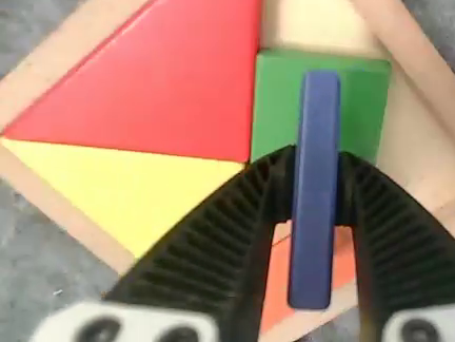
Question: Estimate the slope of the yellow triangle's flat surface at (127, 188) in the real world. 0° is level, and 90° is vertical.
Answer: 4 degrees.

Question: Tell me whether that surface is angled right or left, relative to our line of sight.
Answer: Left.

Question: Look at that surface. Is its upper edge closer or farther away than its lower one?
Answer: Closer.

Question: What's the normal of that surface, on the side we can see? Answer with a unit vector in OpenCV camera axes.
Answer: [-0.21, 0.58, -0.79]

